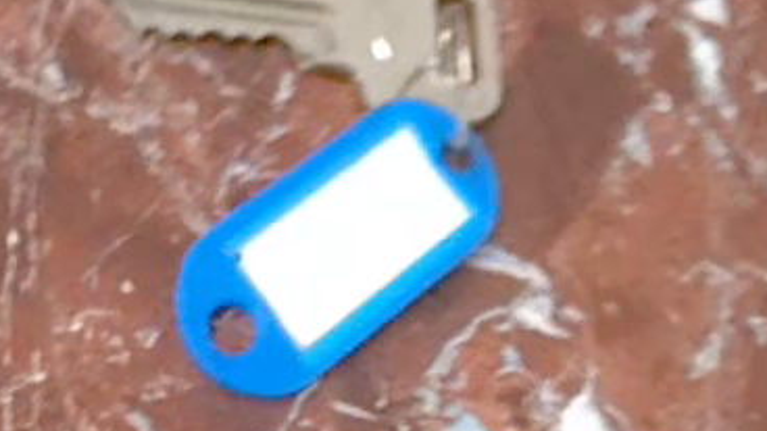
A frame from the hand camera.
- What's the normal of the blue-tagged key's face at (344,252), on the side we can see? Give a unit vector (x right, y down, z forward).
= [0.31, -0.39, -0.87]
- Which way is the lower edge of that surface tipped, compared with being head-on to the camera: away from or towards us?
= Towards.
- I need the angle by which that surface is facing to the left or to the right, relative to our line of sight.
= 18 deg right.
